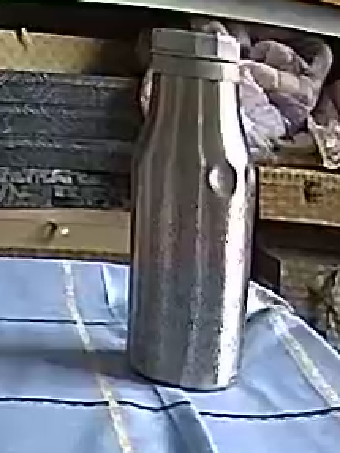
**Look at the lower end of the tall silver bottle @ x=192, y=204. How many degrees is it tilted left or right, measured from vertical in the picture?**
2 degrees left

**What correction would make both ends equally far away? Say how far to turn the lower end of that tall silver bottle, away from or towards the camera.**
turn it 5 degrees towards the camera

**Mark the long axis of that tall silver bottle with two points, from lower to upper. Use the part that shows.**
x=179, y=387 and x=194, y=21

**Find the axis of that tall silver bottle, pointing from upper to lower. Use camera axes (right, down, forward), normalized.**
[-0.09, 0.99, 0.11]

